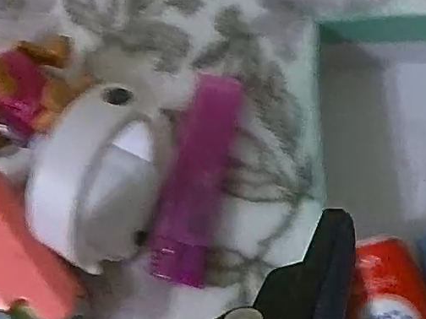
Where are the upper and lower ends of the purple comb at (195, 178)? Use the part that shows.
(224, 76) and (171, 281)

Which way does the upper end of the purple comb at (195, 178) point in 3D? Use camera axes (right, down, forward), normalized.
x=0.25, y=-0.91, z=0.32

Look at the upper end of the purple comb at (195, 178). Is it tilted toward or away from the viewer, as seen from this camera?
away

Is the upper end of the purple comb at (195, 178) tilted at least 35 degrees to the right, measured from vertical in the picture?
nope

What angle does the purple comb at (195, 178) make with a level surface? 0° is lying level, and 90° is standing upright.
1 degree

